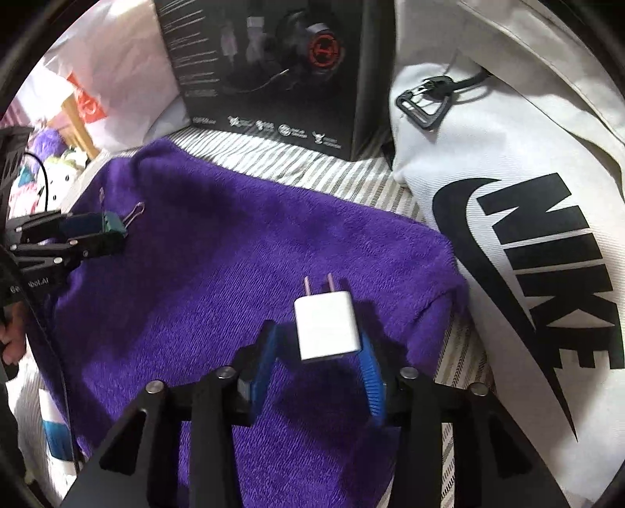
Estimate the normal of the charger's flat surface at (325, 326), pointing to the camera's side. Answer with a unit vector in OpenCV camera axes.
[-0.10, -0.48, -0.87]

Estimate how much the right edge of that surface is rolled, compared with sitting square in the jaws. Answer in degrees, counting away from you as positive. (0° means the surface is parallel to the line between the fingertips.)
-5

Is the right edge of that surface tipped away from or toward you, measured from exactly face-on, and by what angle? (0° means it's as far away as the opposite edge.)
3 degrees toward

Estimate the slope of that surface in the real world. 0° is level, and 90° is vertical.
3 degrees

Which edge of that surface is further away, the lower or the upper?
Upper

